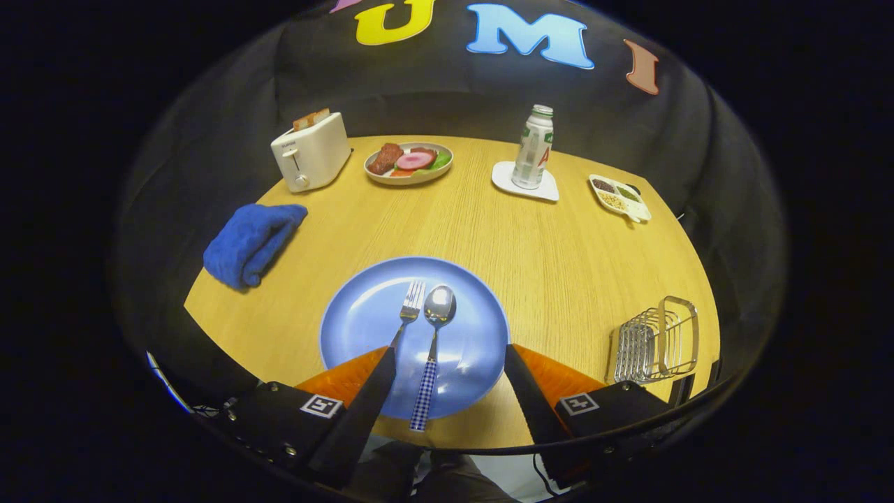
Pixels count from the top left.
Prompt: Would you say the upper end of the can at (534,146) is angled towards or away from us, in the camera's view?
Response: towards

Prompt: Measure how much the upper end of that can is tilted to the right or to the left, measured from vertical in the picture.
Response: 13° right

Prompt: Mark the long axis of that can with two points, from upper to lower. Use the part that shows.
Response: (542,105) and (523,188)

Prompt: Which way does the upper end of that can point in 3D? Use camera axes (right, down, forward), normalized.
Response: x=-0.01, y=-0.63, z=-0.77

